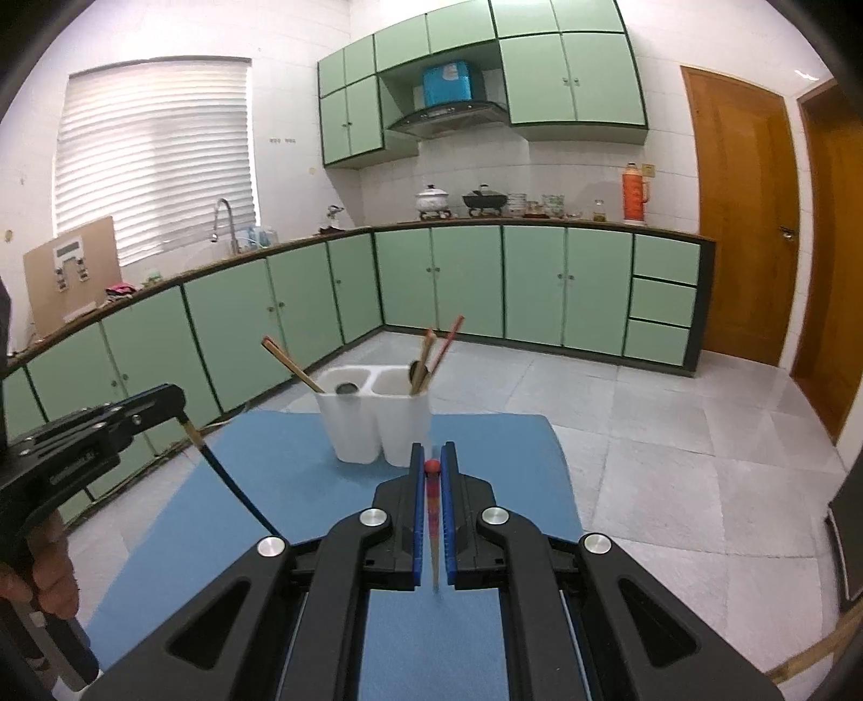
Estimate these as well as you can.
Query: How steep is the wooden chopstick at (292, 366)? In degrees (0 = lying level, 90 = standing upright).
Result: 60 degrees
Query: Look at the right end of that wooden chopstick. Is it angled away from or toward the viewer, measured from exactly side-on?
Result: away
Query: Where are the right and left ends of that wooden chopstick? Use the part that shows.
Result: (323, 394) and (263, 338)
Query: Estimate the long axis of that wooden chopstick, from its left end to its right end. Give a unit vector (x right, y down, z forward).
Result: [0.46, 0.65, 0.61]
